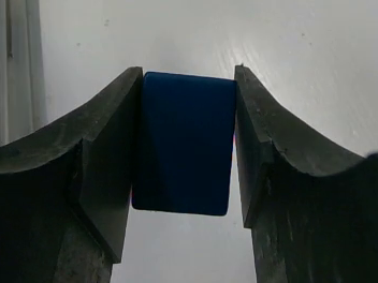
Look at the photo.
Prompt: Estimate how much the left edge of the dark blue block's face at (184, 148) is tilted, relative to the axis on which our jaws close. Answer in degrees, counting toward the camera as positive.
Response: 2

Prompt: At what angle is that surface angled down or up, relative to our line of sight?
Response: down by 11°

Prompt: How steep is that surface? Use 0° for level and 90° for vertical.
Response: 31°

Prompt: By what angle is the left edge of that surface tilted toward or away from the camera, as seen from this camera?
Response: away by 1°

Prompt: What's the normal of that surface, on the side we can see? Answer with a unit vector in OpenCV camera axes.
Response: x=0.00, y=0.17, z=-0.99

